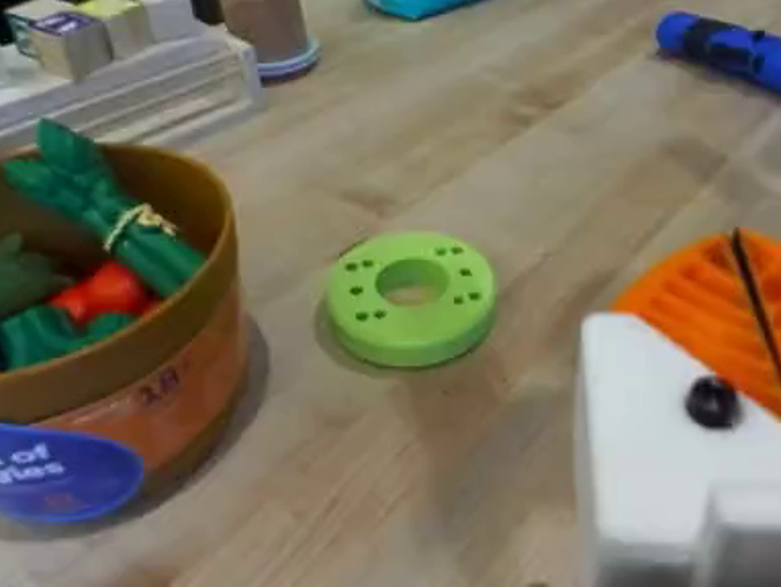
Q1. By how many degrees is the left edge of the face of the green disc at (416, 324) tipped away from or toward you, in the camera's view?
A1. Away from me by 3°.

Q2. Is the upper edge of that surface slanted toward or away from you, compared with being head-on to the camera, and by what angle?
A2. Away from me by 44°.

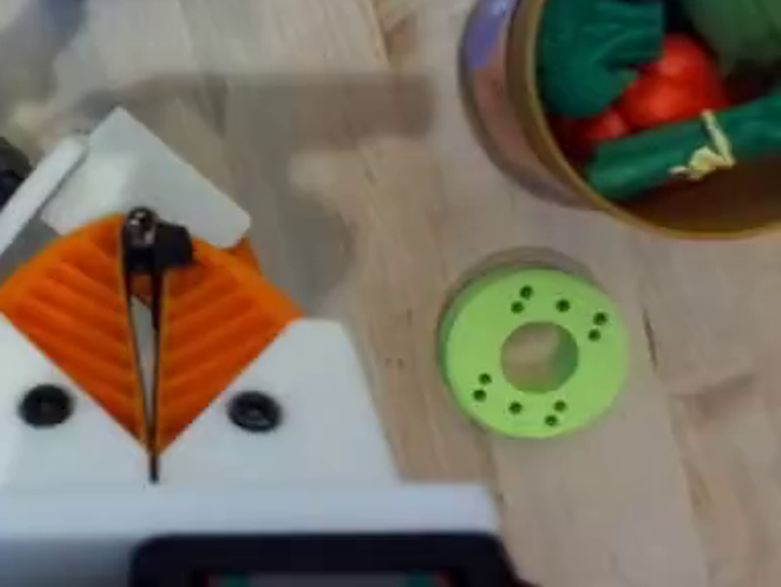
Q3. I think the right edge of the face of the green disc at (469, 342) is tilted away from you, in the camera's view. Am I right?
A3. Yes.

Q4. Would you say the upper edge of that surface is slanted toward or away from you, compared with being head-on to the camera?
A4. Toward me.

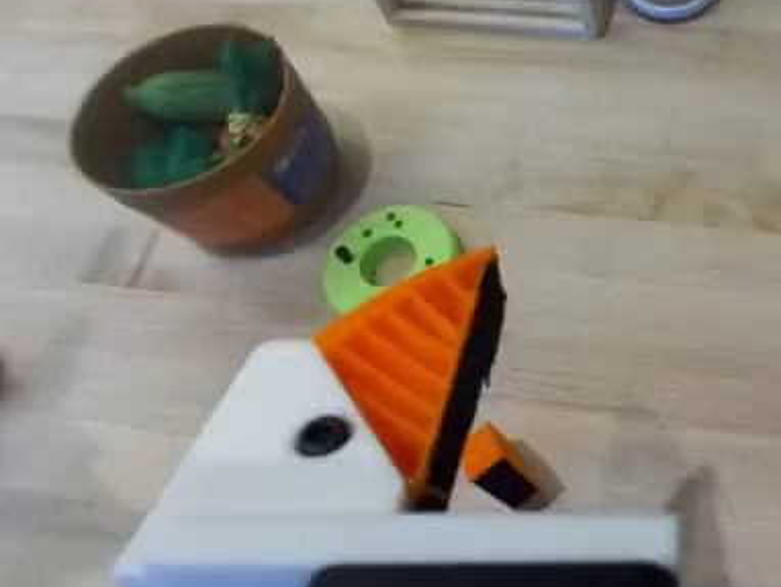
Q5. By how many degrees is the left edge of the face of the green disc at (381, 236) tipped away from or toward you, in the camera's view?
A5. Away from me by 27°.

